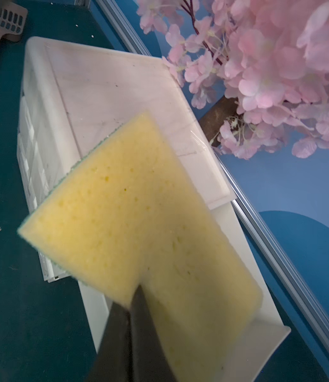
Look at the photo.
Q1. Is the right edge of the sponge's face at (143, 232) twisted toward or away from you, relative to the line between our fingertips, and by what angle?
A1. 32° away from me

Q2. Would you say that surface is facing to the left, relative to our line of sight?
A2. no

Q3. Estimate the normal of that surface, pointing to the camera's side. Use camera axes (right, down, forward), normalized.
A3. [0.66, -0.23, -0.71]

